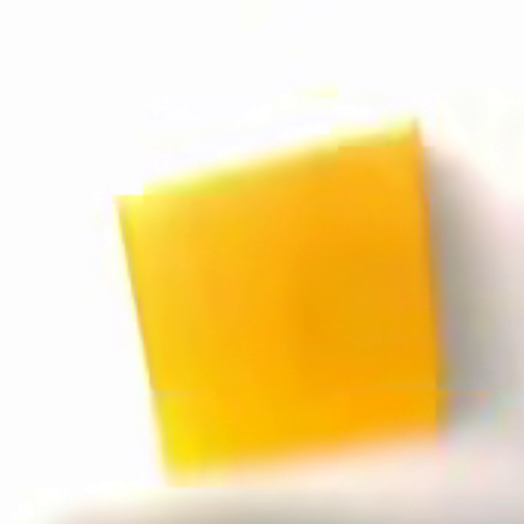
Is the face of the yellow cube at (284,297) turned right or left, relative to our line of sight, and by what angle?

Right by 2°.

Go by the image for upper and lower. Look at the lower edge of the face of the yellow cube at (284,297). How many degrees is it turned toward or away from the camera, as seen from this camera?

Away by 5°.

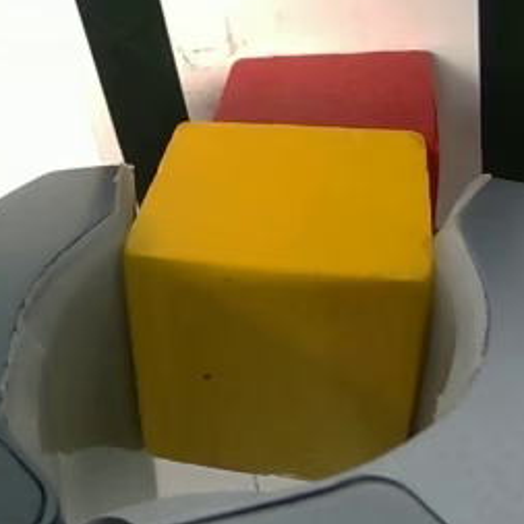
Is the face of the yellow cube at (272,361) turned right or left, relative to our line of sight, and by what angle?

Left by 9°.

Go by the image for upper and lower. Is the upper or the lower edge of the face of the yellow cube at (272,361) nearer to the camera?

Upper.

